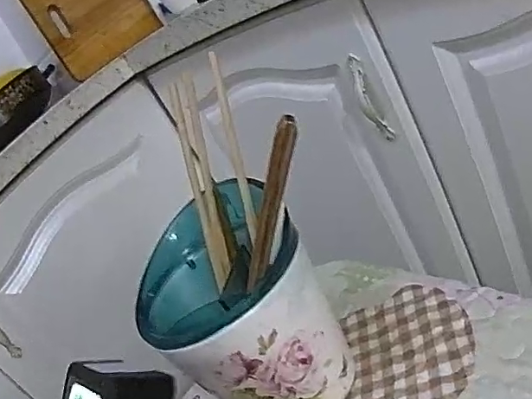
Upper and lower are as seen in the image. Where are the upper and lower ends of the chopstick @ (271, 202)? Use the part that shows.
(289, 115) and (255, 290)
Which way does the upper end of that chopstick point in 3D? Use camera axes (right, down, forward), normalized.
x=0.15, y=-0.85, z=-0.50
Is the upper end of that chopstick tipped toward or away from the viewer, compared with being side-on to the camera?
Toward the viewer.
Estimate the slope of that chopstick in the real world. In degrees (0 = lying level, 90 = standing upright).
51 degrees.
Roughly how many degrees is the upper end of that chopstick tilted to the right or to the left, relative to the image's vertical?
To the right by 11 degrees.
